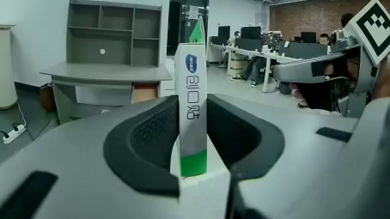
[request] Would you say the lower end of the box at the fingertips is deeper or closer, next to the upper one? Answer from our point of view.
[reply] Deeper.
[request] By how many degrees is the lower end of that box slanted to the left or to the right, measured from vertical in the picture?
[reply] 1 degree right.
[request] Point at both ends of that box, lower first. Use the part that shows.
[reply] 193,177 and 191,42
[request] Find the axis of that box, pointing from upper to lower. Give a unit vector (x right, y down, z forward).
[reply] x=0.01, y=0.95, z=0.32
